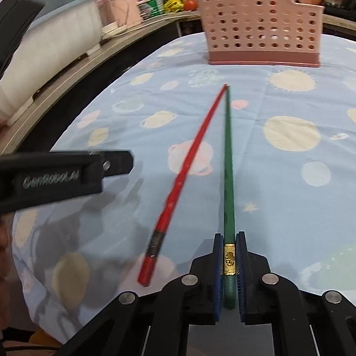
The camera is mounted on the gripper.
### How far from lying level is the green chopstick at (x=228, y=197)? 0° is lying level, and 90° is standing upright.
3°

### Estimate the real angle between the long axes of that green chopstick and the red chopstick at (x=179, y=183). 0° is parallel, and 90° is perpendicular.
14°

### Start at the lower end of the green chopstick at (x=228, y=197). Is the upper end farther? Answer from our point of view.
yes

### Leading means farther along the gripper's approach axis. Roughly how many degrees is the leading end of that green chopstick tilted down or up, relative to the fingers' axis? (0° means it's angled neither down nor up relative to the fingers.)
up by 39°

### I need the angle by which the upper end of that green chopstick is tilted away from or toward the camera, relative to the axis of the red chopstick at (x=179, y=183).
away by 5°

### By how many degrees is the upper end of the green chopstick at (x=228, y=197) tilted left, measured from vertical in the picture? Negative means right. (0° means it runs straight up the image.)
1

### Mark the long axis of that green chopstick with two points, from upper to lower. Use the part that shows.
(x=227, y=85) and (x=230, y=309)

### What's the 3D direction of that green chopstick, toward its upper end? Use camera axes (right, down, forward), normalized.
[0.14, -0.77, 0.63]

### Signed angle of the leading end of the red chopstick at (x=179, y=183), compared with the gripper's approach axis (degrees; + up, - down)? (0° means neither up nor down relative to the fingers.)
43

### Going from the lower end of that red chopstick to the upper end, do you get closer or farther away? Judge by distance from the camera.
farther away

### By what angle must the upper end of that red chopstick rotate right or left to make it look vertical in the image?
turn it left by 23°

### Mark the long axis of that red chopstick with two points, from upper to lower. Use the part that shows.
(x=226, y=84) and (x=141, y=285)

